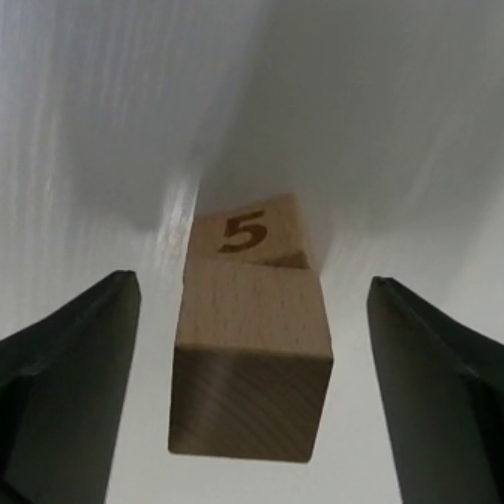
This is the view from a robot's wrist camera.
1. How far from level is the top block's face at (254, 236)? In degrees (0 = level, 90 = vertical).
88°.
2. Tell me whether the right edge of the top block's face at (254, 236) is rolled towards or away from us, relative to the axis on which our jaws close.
Towards.
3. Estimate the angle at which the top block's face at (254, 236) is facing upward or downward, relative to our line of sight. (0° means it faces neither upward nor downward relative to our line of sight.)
Up by 58°.
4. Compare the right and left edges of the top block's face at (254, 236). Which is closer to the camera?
Right.
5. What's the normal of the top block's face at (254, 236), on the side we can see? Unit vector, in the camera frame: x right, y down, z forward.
x=-0.21, y=-0.81, z=-0.54
